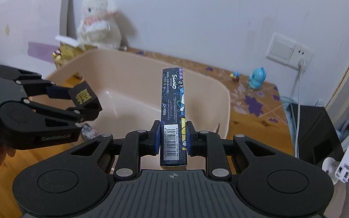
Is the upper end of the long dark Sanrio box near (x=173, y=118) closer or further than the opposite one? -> further
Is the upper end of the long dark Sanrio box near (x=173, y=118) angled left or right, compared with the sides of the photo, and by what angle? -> left by 2 degrees
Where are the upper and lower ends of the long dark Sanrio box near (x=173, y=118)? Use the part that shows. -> (x=171, y=67) and (x=175, y=169)
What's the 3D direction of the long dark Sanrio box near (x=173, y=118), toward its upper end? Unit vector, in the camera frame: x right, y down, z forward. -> x=-0.03, y=-0.84, z=0.54
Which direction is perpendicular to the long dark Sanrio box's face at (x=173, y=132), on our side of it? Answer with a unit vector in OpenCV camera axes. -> x=-0.10, y=-0.55, z=-0.83
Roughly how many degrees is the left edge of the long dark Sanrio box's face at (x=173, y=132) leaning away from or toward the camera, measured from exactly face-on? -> away by 6 degrees
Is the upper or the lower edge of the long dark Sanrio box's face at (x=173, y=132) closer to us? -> lower
